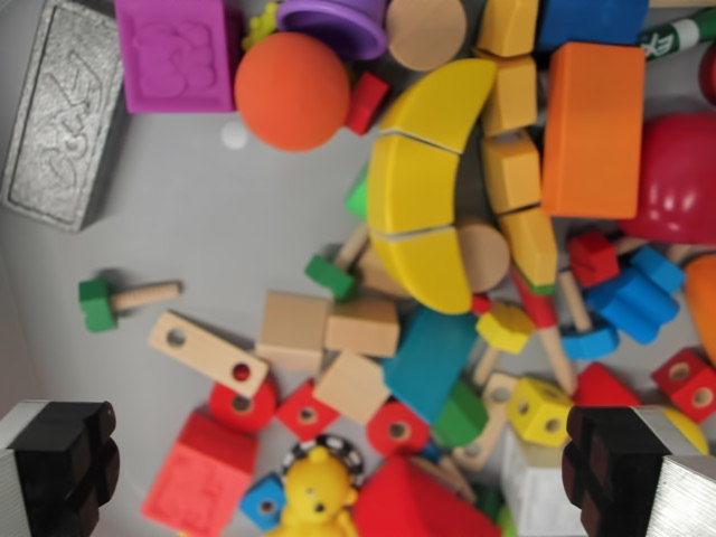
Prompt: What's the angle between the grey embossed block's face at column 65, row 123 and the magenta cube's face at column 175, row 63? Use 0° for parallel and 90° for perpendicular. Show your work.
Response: Normal (right, down, forward): [-0.02, 0.33, -0.94]
Other normal: [0.04, 0.28, -0.96]
Result: 4 degrees

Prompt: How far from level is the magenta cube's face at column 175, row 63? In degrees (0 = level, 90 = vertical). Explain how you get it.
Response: Normal (right, down, forward): [0.04, 0.28, -0.96]
Up: [0.02, 0.31, -0.95]
Result: 2 degrees

